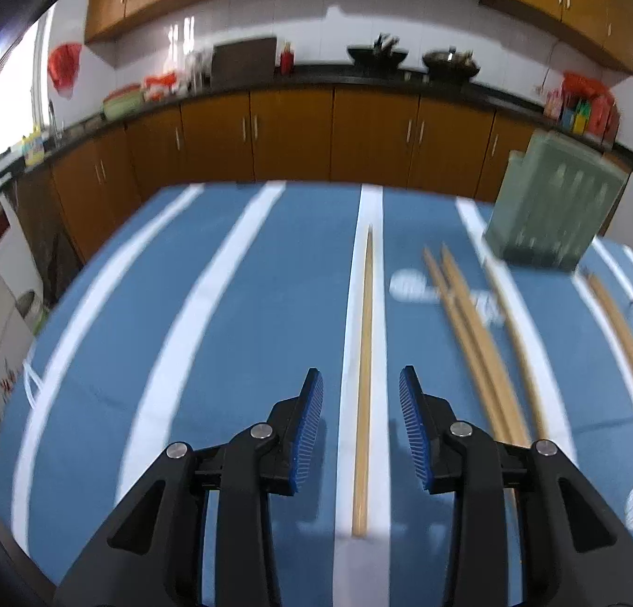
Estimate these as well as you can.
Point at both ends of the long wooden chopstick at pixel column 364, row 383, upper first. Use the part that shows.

column 369, row 227 and column 358, row 537

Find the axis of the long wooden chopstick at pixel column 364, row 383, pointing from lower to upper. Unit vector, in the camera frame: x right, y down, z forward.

(0.15, -0.71, 0.69)

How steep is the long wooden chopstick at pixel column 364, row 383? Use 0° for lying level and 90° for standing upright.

0°

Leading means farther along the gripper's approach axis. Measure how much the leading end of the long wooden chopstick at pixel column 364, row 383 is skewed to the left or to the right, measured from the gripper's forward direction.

right by 3°

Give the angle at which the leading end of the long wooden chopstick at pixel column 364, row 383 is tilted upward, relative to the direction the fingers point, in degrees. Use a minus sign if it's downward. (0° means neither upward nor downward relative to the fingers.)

30

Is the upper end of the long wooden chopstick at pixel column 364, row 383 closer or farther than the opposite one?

farther

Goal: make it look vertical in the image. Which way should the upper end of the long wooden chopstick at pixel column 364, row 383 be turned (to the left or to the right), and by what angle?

turn it left by 2°

